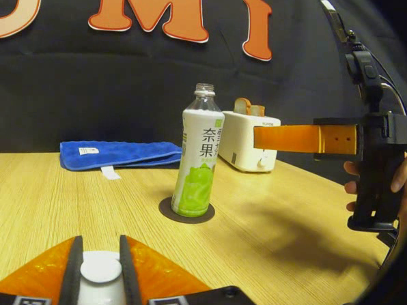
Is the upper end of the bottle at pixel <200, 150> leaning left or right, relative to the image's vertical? right
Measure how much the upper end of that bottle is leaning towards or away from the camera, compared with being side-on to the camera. towards by 19 degrees
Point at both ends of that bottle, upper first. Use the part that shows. <206, 83> and <186, 216>
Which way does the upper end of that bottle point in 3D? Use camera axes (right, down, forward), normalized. [0.14, -0.95, -0.29]
